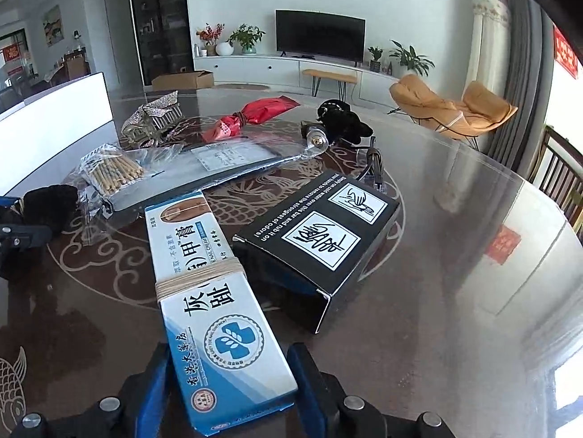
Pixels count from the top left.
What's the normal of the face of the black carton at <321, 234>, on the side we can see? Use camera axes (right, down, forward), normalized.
x=0.12, y=-0.77, z=-0.63
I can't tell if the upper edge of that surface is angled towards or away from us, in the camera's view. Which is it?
away
